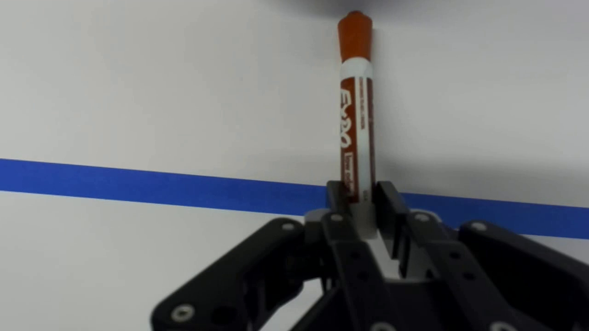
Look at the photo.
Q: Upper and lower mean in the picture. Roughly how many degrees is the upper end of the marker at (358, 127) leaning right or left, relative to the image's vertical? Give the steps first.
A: Ends: upper (354, 11); lower (361, 235)
Result: 2° left
